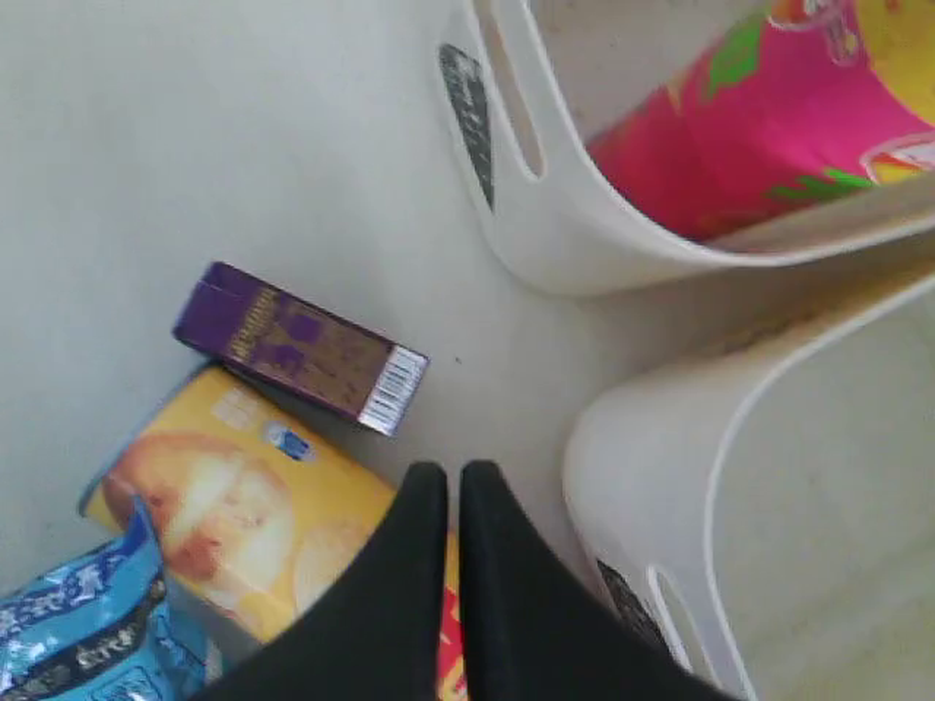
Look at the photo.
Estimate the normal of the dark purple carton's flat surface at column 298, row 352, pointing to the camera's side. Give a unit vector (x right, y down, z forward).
(0.18, -0.10, -0.98)
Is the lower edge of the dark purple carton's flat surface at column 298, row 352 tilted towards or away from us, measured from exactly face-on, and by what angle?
towards us by 6 deg
